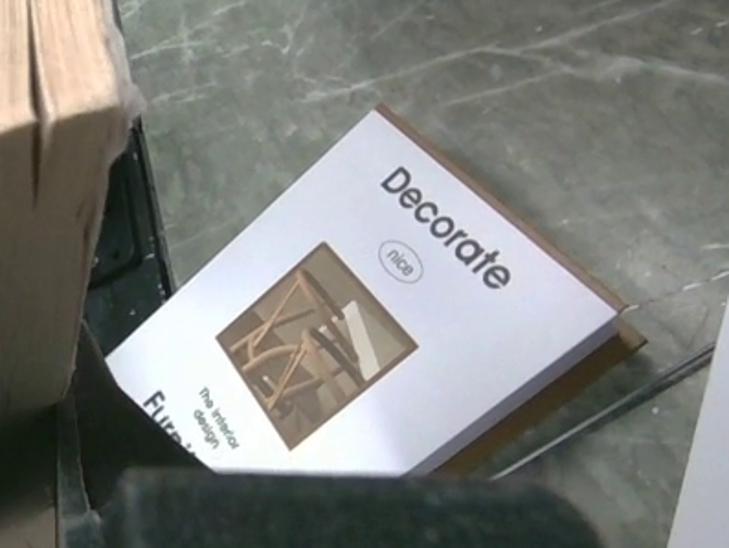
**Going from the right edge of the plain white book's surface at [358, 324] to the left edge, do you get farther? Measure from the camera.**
yes

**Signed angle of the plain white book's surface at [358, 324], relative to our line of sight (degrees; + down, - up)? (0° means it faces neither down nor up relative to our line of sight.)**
-19

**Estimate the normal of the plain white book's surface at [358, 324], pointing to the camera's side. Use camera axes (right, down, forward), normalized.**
(-0.39, -0.35, -0.85)

